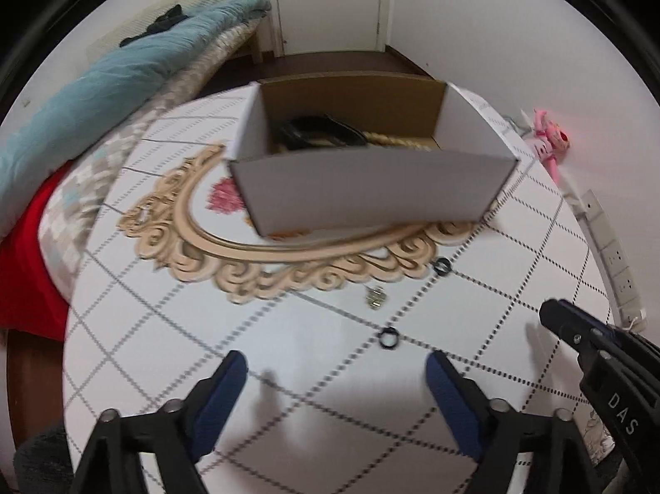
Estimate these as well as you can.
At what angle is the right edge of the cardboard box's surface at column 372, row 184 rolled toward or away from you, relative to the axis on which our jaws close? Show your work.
Normal (right, down, forward): [0.10, 0.85, -0.52]
Line between the fingertips: [1.00, 0.01, -0.01]
Result: away by 6°

